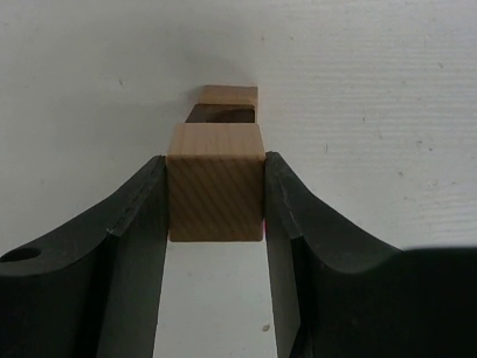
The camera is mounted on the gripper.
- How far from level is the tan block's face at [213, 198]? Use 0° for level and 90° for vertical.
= 4°
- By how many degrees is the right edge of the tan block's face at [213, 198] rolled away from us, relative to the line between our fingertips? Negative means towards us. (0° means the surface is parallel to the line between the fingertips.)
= 2
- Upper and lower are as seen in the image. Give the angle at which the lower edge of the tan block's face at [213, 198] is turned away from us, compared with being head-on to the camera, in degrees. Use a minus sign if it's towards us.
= 23
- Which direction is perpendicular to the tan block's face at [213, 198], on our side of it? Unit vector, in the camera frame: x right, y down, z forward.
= x=0.04, y=0.36, z=-0.93
